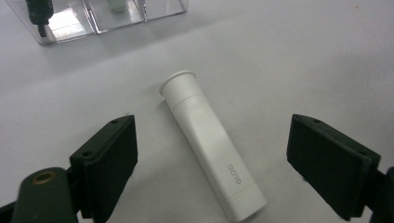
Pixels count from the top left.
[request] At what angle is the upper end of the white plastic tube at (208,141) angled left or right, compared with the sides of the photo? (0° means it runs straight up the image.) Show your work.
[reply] Ends: upper (172,74); lower (249,216)
Result: left by 29°
